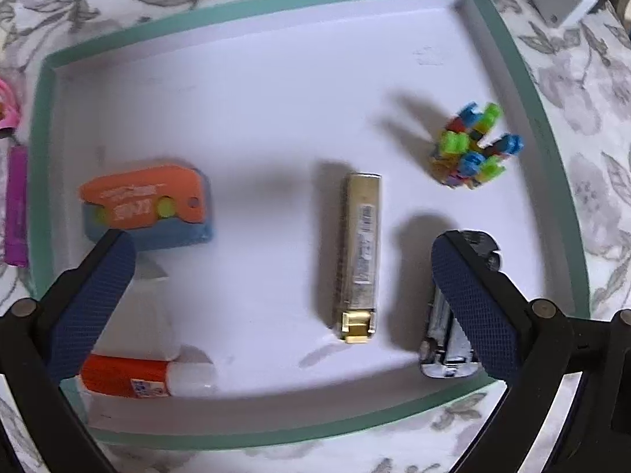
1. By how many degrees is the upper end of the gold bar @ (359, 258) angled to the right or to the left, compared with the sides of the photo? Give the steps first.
Ends: upper (361, 173); lower (354, 343)
Result: 2° right
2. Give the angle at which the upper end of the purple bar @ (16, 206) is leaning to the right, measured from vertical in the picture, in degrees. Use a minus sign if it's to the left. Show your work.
Ends: upper (20, 144); lower (17, 267)
Result: 1
